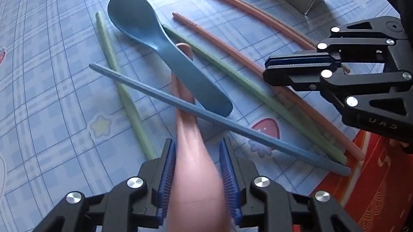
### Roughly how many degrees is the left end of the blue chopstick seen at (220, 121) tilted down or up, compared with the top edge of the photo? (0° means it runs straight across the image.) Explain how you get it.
Ends: left (89, 63); right (350, 173)
Result: 23 deg up

